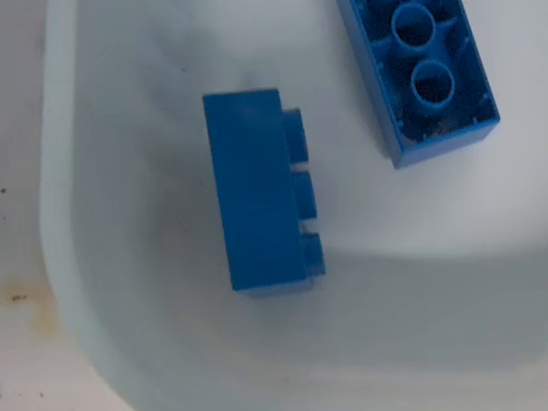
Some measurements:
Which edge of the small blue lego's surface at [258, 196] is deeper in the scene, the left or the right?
left
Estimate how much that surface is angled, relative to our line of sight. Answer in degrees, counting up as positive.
10
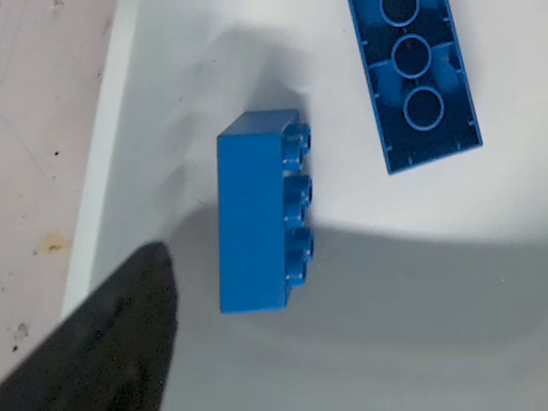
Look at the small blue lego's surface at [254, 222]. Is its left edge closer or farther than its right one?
farther
